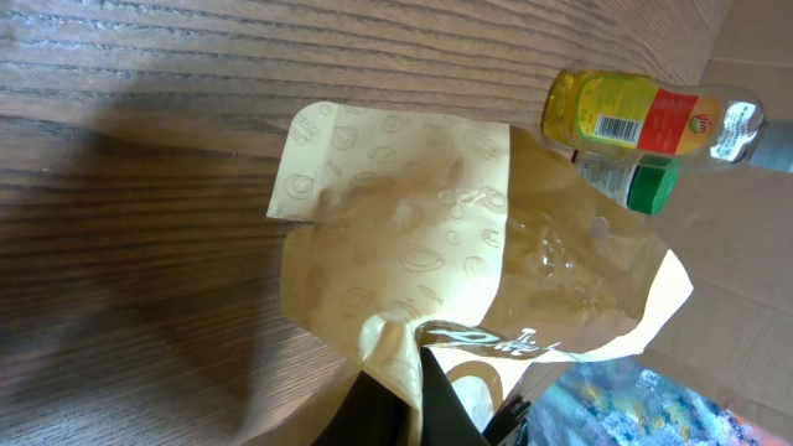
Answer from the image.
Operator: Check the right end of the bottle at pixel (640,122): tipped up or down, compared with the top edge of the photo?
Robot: down
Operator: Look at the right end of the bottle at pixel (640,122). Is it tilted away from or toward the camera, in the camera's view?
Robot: toward the camera
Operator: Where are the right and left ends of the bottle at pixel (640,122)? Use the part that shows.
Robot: (756,141) and (545,106)
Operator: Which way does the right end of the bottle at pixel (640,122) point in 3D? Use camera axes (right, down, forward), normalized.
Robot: [0.70, 0.33, -0.63]
